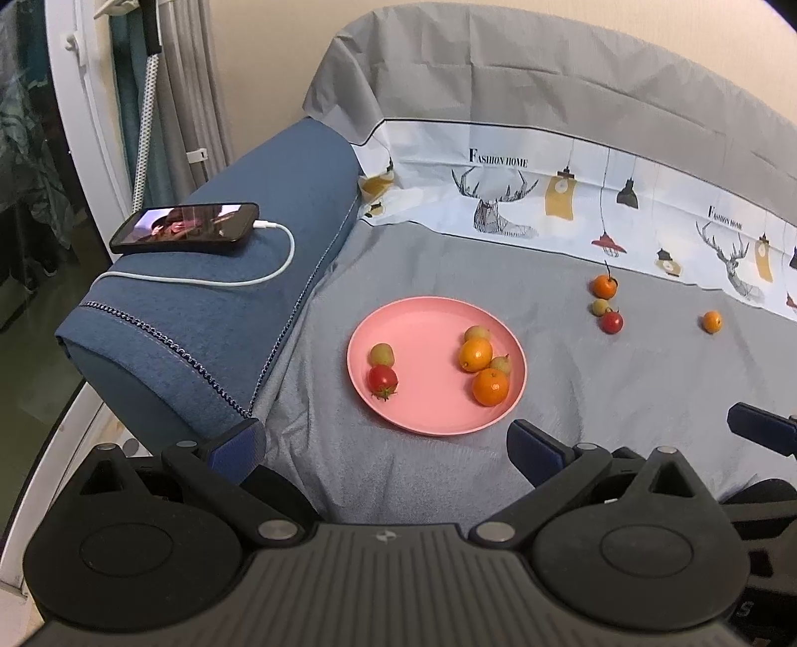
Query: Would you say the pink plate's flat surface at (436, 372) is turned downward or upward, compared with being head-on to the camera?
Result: upward
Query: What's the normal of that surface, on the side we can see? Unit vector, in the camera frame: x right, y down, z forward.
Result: (0.04, -0.69, -0.73)
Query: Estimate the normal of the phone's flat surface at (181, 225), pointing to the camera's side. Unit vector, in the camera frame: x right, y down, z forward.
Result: (0.12, -0.68, -0.73)
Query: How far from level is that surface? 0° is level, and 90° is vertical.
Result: 7°
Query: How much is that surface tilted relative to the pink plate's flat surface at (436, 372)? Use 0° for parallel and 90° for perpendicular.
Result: 5°
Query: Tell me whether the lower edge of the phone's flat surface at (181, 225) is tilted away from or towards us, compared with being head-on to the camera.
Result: towards us
